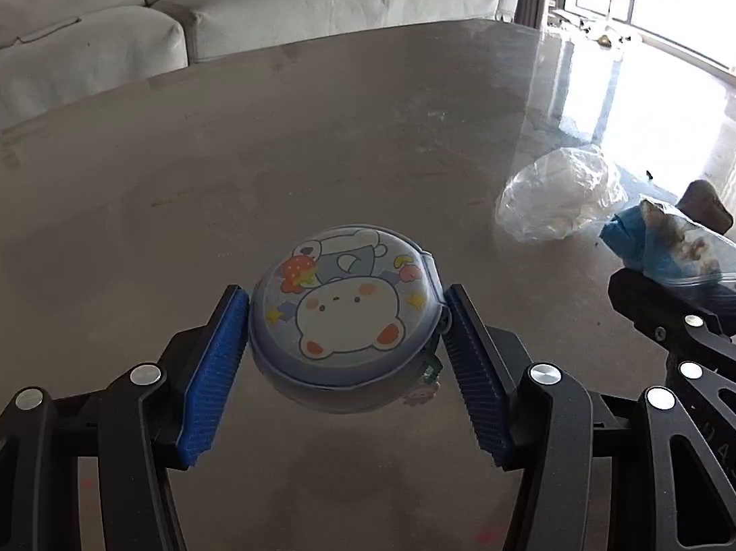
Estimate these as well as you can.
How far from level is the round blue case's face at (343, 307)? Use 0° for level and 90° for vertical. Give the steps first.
Normal (right, down, forward): [-0.12, -0.55, -0.83]
Up: [0.03, -0.67, -0.74]
Result: 12°

